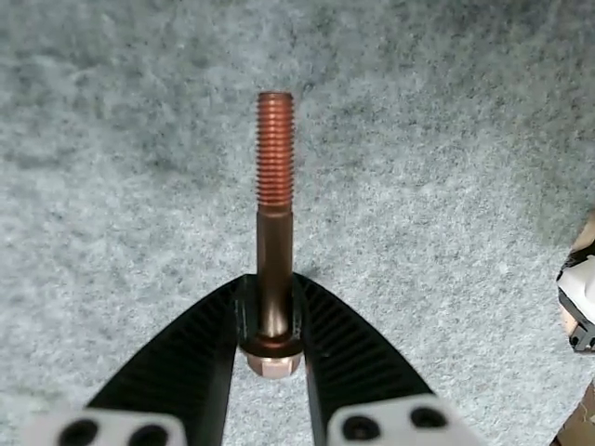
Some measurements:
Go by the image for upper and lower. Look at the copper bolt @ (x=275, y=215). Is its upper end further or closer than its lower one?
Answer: closer
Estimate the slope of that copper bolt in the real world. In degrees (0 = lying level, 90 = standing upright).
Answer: 12°
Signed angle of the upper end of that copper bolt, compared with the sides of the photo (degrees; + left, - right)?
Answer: 1
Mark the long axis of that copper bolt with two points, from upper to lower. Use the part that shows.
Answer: (x=273, y=92) and (x=276, y=337)
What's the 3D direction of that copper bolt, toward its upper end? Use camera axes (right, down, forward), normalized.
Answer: x=0.00, y=-0.97, z=-0.23
